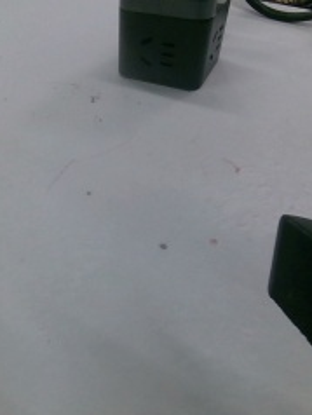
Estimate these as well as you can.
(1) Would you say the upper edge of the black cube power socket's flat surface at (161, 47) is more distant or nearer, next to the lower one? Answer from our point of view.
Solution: nearer
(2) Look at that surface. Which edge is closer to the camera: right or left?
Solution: right
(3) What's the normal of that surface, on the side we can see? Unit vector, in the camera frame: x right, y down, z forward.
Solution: x=-0.35, y=0.65, z=-0.67
